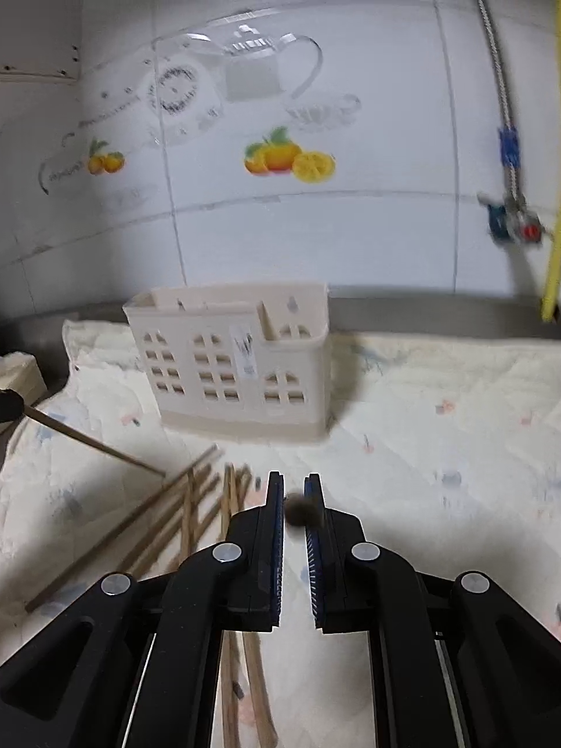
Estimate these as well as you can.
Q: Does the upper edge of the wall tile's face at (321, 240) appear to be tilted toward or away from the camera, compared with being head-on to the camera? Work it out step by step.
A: Normal (right, down, forward): (-0.22, 0.50, -0.83)
Result: toward
